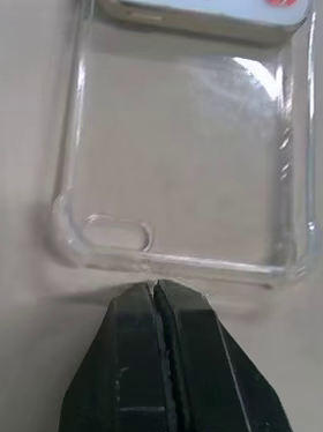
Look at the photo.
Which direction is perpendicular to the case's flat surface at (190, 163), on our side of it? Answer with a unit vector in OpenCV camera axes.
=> x=0.21, y=-0.32, z=-0.92
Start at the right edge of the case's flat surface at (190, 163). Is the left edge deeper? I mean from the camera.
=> no
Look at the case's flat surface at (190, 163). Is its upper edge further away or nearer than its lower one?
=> further away
